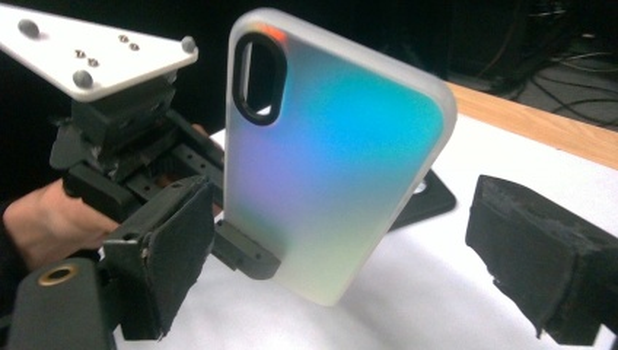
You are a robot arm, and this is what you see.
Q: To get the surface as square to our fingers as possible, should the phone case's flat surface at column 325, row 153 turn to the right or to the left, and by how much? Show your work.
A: Normal (right, down, forward): (-0.40, 0.58, -0.71)
Fingers: (-0.01, -0.31, 0.95)
Result: Turn it 25° right
